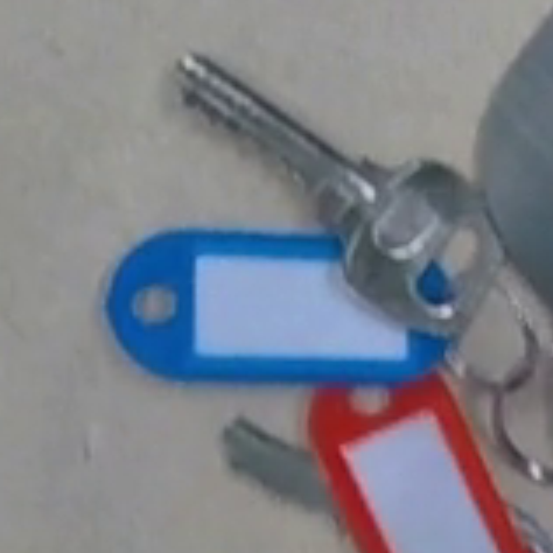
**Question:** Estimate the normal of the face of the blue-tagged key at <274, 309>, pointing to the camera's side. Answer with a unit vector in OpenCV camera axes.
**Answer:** (0.04, -0.24, -0.97)

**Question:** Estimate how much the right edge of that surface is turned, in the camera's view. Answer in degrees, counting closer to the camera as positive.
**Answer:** -2

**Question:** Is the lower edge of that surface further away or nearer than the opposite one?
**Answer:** nearer

